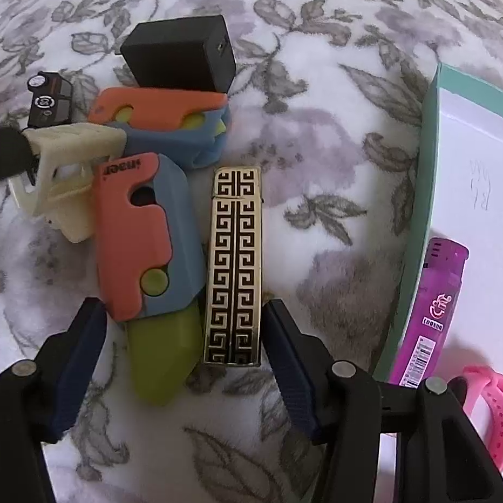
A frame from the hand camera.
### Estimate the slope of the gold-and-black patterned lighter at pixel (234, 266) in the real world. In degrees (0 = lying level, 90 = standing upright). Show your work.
Ends: upper (235, 166); lower (230, 365)
Axis, lower to upper (right, down, forward): [0.00, -0.97, 0.26]
Up: [-0.04, -0.29, -0.96]
Result: 2 degrees

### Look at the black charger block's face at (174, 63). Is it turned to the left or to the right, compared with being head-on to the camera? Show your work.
Normal (right, down, forward): [-0.32, 0.83, -0.46]
Result: left

